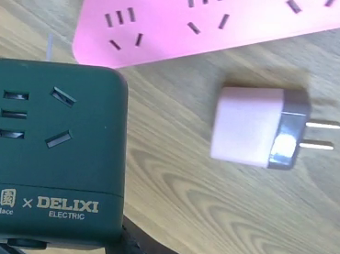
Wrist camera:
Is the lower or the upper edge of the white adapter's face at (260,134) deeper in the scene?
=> Lower
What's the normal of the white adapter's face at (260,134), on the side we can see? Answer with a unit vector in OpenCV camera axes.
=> [-0.21, 0.42, -0.89]
